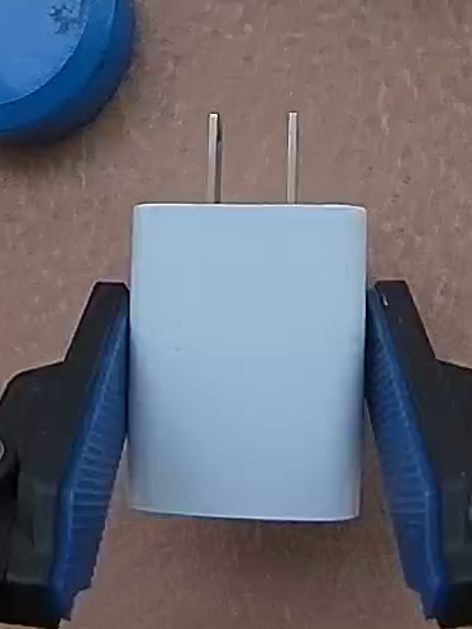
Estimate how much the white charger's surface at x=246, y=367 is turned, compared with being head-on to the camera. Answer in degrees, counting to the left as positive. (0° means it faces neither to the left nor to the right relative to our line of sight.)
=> 7
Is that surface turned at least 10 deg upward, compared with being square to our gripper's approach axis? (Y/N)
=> Y
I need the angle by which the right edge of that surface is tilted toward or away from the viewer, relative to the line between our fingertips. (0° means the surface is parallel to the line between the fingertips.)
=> toward by 7 deg
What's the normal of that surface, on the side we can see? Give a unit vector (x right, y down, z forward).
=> [-0.13, -0.01, -0.99]
